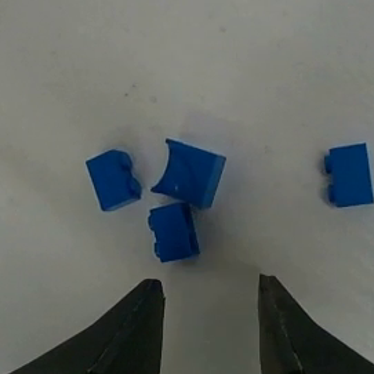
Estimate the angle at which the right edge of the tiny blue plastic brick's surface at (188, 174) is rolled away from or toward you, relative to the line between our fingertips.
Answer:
Toward by 15 degrees.
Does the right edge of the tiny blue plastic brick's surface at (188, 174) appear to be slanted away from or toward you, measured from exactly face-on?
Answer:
Toward.
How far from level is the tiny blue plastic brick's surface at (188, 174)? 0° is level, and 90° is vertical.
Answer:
2 degrees.
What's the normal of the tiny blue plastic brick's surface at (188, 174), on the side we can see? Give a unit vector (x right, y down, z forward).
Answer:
(-0.34, 0.03, -0.94)
